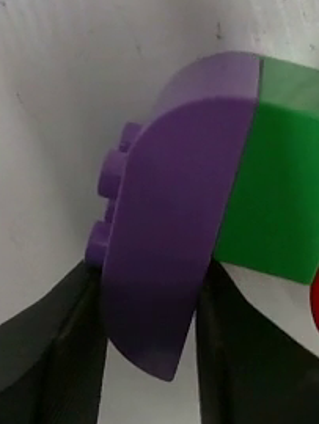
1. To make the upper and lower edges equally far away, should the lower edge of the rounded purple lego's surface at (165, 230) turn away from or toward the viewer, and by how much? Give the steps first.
Normal (right, down, forward): (-0.13, 0.52, -0.84)
Result: turn it toward the viewer by 33°
